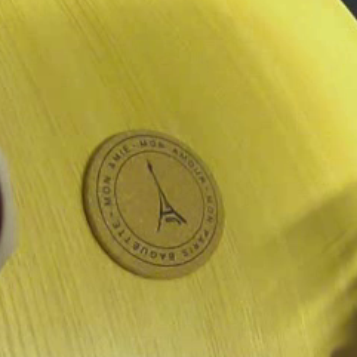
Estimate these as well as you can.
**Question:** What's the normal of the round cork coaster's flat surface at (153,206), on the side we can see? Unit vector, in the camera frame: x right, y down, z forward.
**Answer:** (0.59, -0.35, -0.73)

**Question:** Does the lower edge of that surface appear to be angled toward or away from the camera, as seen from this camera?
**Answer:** Toward the camera

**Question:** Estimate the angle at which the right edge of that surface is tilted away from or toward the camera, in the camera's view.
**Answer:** Away from the camera by 36 degrees

